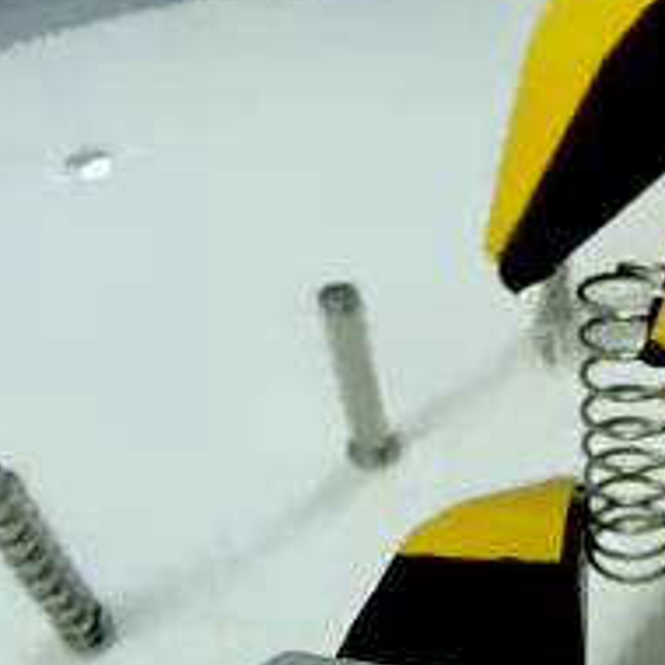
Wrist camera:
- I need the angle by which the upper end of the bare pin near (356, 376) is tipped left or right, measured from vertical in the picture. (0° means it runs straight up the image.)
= 13 degrees left
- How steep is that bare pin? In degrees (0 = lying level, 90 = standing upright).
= 90 degrees
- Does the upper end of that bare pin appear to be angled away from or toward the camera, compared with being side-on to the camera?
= toward the camera
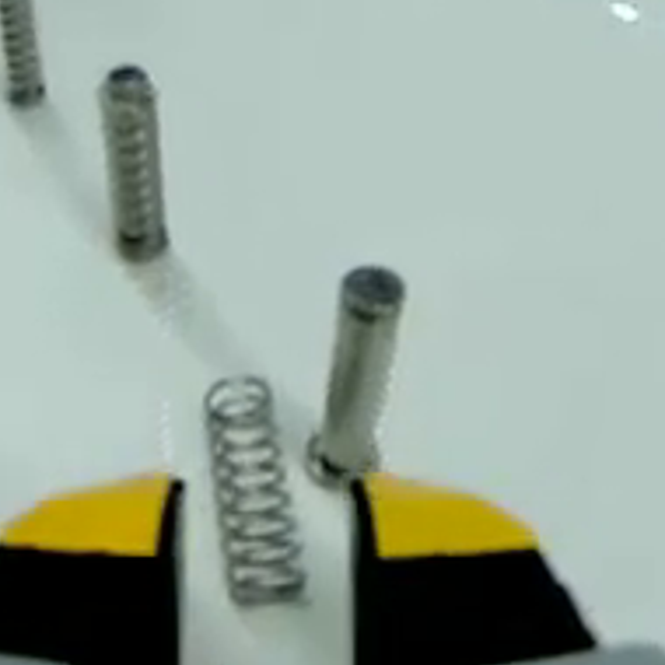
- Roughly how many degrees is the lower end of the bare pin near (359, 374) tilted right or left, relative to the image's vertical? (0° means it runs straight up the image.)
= 10 degrees left
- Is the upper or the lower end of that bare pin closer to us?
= the upper end
